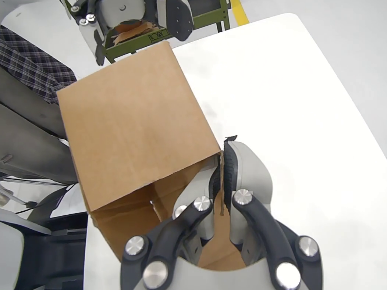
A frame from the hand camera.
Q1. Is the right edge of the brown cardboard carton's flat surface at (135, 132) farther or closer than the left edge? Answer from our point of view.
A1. Closer

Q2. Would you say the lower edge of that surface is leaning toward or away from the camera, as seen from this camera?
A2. Toward

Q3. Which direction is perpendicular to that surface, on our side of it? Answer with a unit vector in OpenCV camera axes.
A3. [-0.20, -0.21, -0.96]

